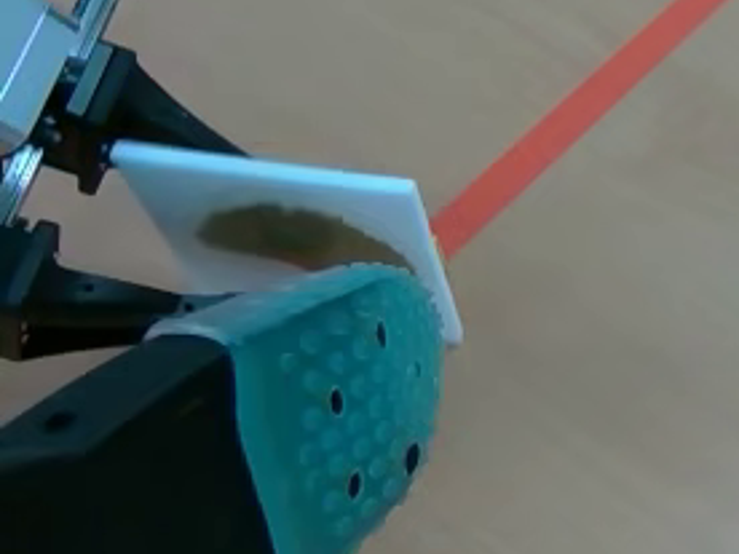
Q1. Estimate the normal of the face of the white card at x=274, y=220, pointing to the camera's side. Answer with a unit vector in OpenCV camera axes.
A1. [-0.30, 0.80, -0.52]

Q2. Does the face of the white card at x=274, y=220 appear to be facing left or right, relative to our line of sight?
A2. Left.

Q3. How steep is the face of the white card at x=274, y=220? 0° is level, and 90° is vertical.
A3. 88 degrees.

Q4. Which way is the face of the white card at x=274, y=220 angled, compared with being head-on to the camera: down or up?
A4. Down.

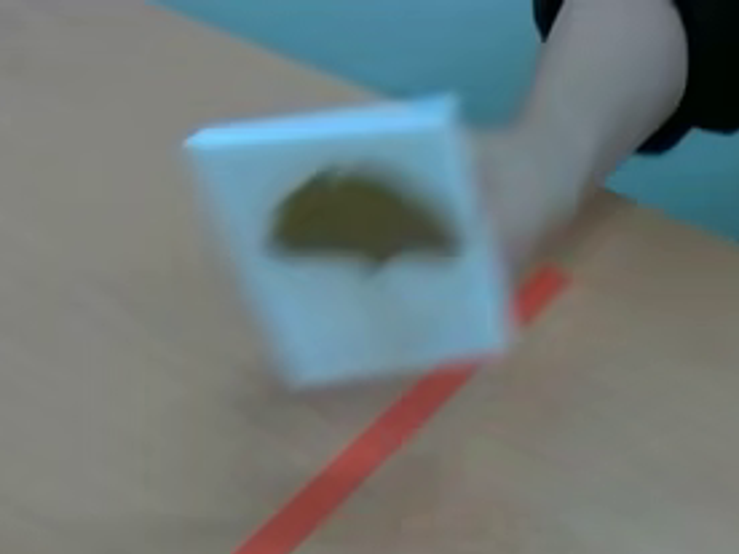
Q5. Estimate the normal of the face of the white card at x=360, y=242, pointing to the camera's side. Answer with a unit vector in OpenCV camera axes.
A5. [-0.09, 0.50, -0.86]

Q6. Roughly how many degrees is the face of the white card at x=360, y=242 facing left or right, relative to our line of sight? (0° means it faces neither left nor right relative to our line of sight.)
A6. 6 degrees left.

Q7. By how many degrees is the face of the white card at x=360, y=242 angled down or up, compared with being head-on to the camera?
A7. 29 degrees down.

